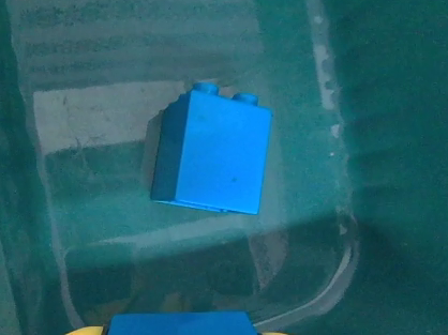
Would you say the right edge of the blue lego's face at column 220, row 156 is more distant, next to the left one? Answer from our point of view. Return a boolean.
True
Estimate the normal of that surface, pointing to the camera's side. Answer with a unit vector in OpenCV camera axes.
(0.39, -0.09, -0.91)
